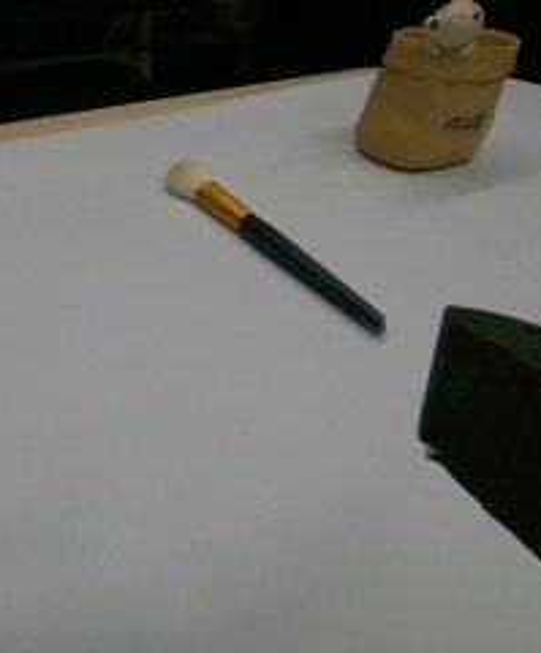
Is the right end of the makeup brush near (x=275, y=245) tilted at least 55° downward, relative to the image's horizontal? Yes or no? No
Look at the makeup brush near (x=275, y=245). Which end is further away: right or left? The left end
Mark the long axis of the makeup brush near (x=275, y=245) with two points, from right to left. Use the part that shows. (x=385, y=329) and (x=171, y=167)
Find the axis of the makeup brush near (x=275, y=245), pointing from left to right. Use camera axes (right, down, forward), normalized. [0.59, 0.57, -0.58]
